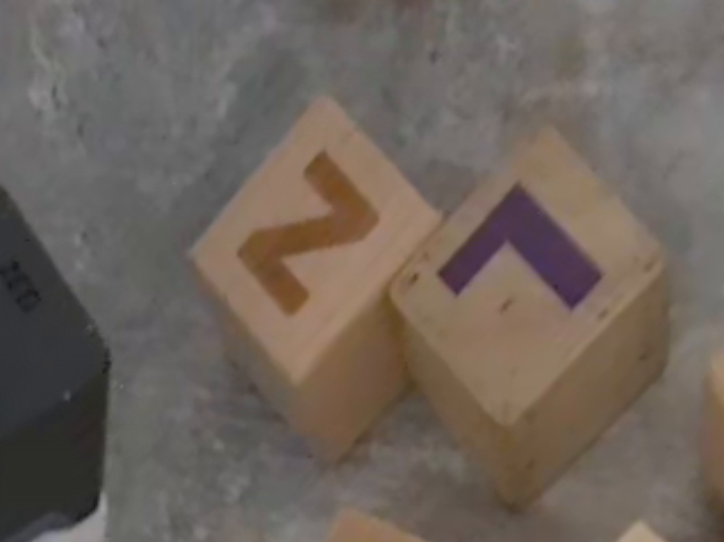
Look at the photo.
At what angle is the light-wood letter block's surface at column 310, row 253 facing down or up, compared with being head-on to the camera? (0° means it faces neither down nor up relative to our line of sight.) up by 30°
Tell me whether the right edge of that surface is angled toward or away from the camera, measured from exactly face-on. toward
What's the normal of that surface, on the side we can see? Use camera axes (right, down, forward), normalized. x=-0.21, y=-0.47, z=-0.86
